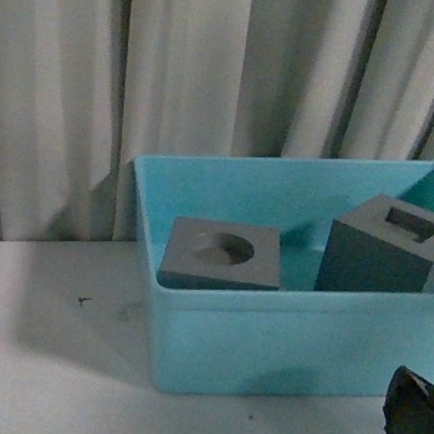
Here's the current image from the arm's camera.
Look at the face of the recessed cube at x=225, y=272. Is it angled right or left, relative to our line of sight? Right
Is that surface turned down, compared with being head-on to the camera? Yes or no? No
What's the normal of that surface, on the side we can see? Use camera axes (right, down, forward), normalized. [0.10, -0.87, -0.48]
